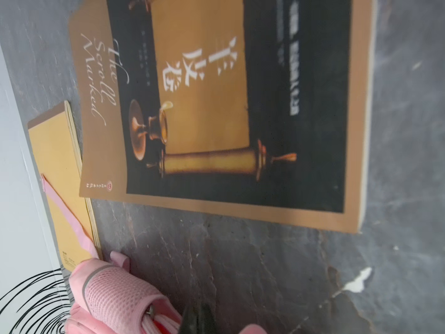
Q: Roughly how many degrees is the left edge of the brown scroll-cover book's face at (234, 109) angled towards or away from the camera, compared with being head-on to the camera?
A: 30° away
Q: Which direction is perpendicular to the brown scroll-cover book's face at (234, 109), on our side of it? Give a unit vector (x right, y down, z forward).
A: x=-0.54, y=0.10, z=-0.84
